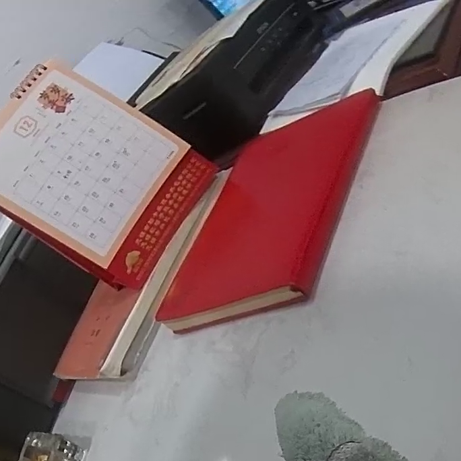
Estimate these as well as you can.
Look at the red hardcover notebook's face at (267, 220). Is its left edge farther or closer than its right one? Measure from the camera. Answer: farther
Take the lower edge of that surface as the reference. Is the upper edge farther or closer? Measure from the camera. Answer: farther
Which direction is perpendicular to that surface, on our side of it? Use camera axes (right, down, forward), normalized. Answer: x=-0.68, y=-0.62, z=-0.40
